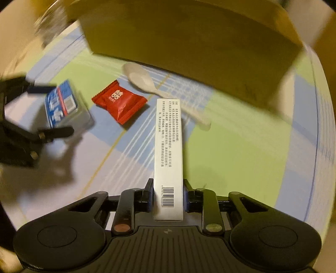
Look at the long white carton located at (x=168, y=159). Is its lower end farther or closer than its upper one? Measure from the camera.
closer
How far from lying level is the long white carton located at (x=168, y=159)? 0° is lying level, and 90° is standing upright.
3 deg
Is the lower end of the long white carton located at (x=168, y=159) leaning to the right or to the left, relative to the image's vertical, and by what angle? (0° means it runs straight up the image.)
0 deg
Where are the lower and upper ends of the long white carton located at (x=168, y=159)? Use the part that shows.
(x=169, y=220) and (x=168, y=98)
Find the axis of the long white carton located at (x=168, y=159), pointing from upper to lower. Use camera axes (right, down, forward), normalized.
[0.00, 0.91, -0.42]
